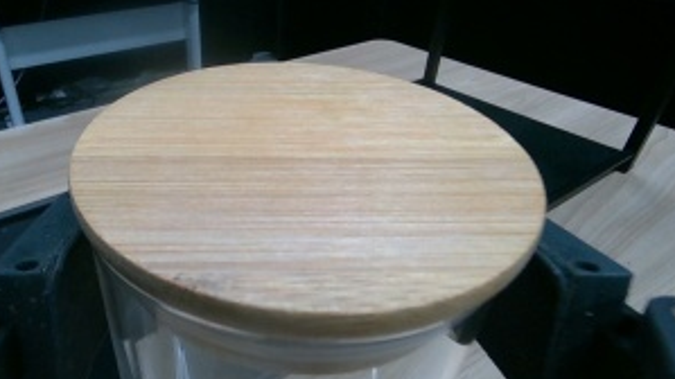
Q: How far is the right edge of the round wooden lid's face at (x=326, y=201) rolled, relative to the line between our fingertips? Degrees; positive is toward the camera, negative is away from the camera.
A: -1
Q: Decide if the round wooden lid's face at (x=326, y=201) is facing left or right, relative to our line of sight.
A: right
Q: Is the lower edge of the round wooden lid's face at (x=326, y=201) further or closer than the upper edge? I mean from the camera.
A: closer
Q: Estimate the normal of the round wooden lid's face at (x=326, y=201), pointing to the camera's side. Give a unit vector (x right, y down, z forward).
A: (0.14, -0.80, -0.58)
